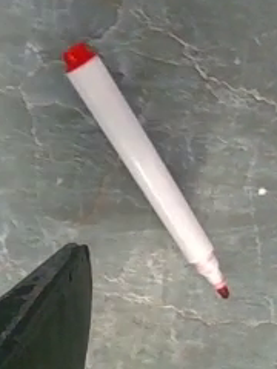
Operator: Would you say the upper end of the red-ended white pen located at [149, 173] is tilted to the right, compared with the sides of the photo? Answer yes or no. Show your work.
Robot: Ends: upper [70, 47]; lower [228, 296]
Result: No
